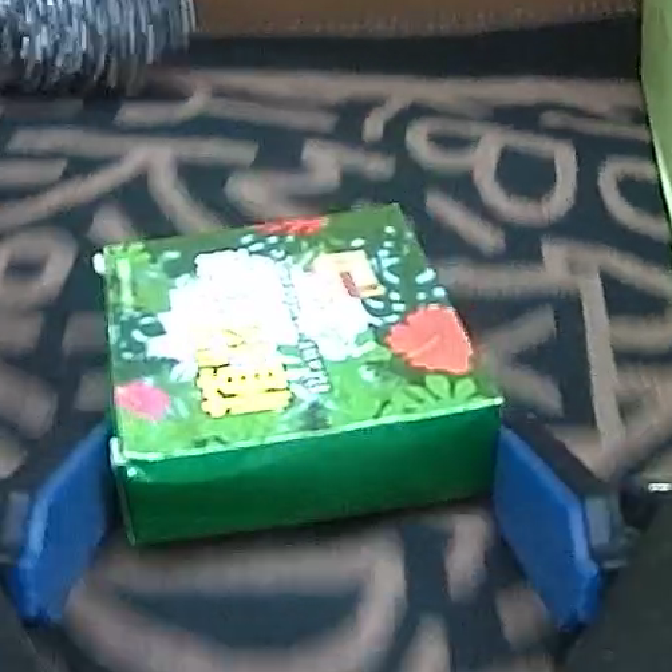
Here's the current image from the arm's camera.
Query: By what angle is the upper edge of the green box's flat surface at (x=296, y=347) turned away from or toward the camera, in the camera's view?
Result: Away from the camera by 44°
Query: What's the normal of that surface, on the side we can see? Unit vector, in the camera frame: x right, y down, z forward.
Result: [-0.03, -0.70, -0.71]
